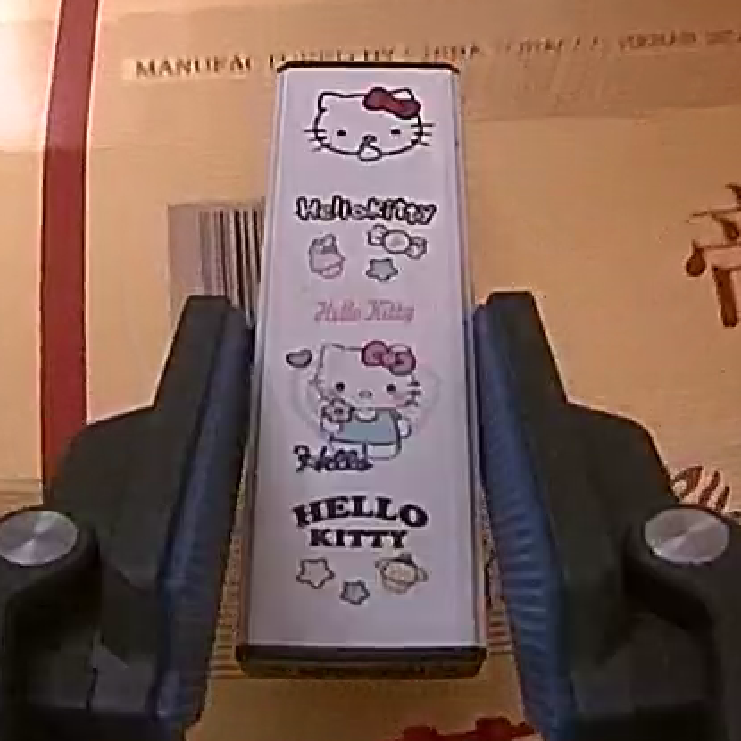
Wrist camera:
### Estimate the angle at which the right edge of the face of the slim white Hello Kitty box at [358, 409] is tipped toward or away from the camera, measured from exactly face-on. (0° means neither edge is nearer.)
1° toward

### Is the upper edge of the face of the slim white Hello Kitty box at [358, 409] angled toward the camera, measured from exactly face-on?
nope

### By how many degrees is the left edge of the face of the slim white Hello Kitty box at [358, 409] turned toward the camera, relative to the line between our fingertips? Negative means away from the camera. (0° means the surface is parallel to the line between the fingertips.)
-1

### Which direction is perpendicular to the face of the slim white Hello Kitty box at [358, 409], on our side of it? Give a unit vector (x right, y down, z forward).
[0.00, -0.45, -0.89]

